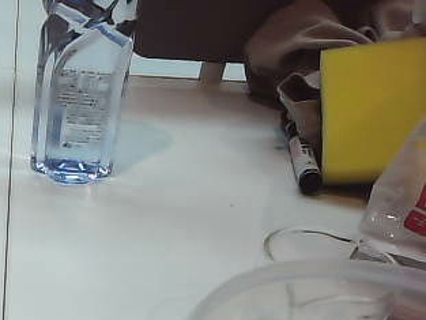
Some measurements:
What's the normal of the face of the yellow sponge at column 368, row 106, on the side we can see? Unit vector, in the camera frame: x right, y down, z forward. [-0.04, -0.45, -0.89]
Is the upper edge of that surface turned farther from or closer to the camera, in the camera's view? Farther from the camera.
